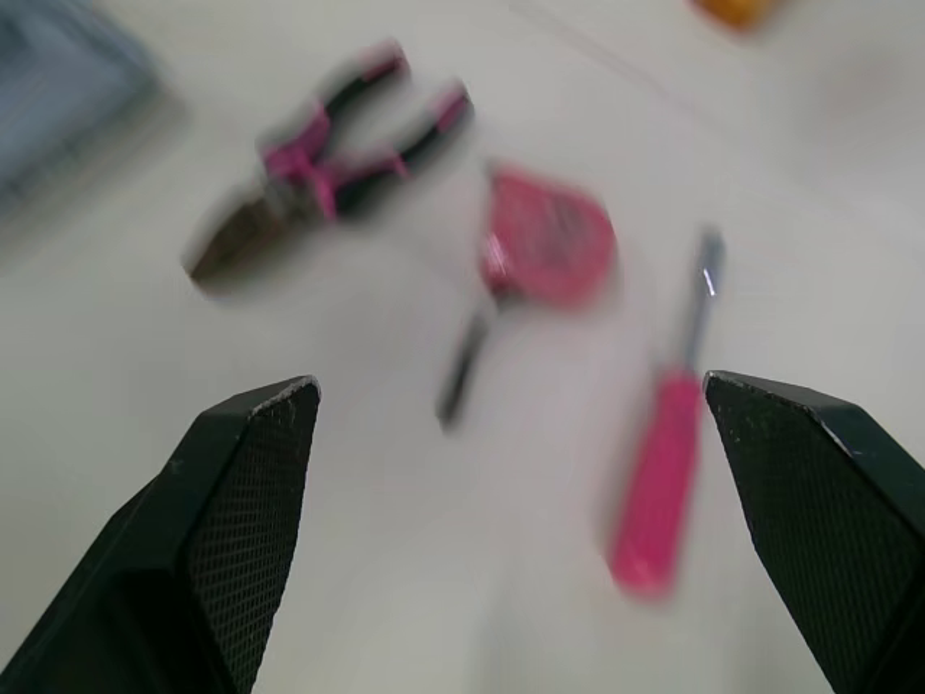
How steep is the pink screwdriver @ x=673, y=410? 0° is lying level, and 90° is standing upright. 9°
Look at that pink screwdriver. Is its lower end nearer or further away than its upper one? Nearer
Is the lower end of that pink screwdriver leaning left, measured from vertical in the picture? Yes
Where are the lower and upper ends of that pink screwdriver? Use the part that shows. x=628, y=591 and x=717, y=230
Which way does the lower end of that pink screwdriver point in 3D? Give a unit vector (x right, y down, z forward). [-0.41, 0.69, -0.59]
